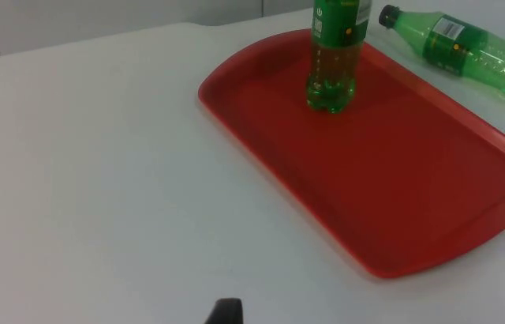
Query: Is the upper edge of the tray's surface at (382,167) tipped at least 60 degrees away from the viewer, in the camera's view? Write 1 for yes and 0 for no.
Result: 0
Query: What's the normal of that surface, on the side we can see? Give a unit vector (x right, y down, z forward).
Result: x=0.01, y=-0.71, z=-0.71
